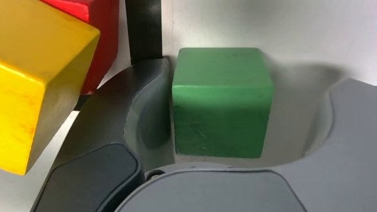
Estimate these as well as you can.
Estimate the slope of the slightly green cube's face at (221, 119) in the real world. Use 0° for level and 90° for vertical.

2 degrees

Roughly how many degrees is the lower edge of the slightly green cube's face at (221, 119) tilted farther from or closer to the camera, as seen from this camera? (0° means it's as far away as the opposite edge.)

36 degrees farther

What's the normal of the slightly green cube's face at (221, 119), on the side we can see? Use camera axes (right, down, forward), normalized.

[-0.04, 0.55, -0.83]

